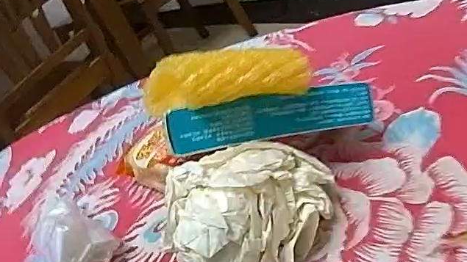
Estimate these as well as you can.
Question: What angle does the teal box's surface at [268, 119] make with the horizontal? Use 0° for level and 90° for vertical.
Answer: 64 deg

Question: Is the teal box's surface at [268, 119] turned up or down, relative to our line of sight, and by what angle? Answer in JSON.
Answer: {"direction": "up", "degrees": 3}

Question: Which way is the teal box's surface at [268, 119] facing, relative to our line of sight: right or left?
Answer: Right

